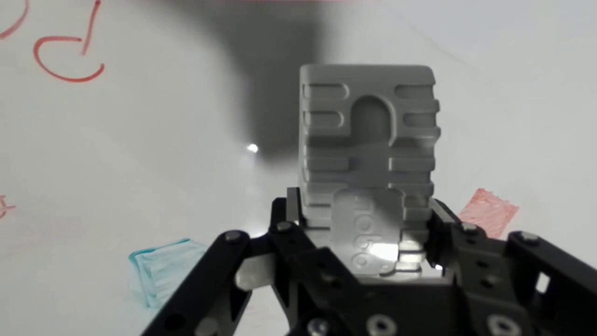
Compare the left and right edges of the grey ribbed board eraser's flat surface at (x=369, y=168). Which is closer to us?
left
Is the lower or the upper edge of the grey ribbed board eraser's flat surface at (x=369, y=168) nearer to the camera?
upper
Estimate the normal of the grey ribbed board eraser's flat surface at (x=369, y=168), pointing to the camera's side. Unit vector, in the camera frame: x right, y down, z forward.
(0.07, 0.15, -0.99)
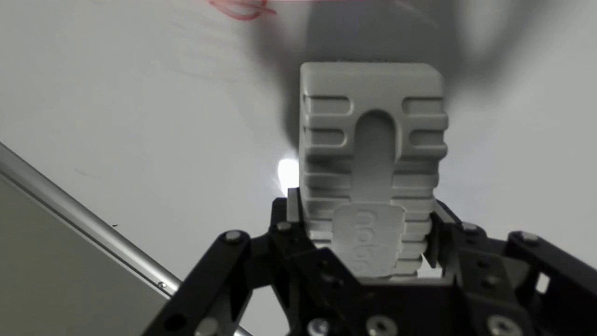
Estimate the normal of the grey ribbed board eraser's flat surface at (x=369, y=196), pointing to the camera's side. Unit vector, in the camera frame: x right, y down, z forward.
(0.03, 0.36, -0.93)
